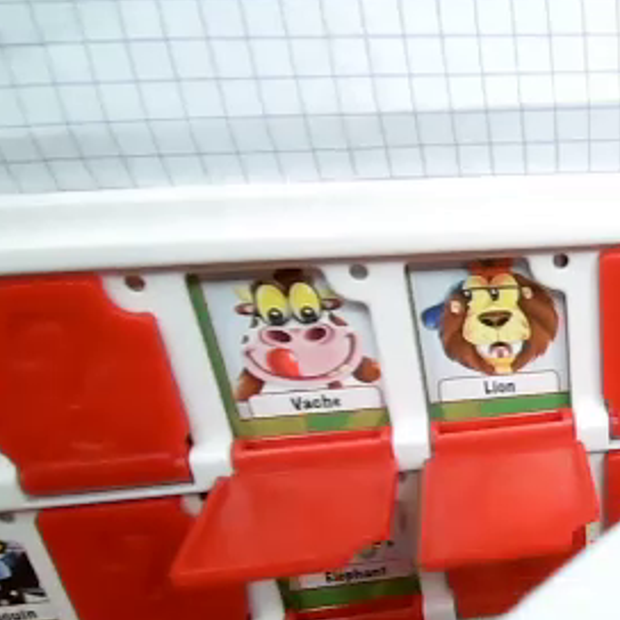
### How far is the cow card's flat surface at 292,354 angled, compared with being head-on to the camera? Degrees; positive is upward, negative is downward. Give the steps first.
Normal (right, down, forward): [-0.17, 0.38, -0.91]
Result: -26

